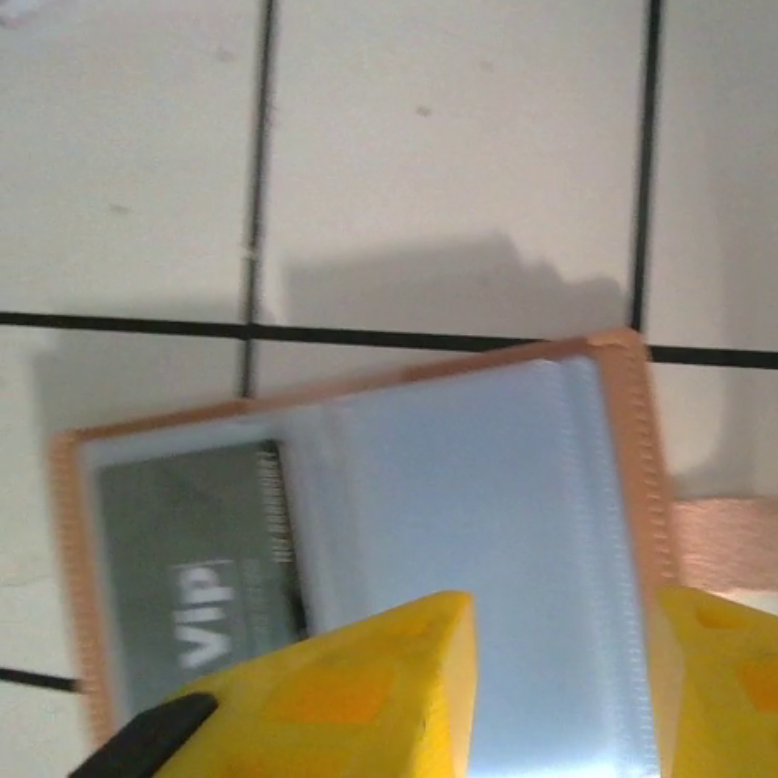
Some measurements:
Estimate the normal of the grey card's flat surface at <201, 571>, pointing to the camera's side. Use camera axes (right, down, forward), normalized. (-0.41, 0.02, -0.91)
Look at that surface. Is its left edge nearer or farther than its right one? farther
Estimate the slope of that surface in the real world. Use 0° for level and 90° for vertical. 1°
